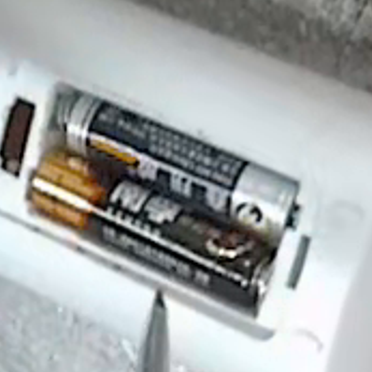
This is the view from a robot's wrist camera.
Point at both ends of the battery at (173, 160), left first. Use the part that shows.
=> (53, 106) and (293, 213)
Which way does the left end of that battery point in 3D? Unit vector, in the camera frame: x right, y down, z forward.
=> x=-0.86, y=-0.36, z=0.37
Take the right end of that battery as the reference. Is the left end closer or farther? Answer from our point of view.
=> farther
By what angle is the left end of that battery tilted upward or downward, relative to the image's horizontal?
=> 24 degrees up
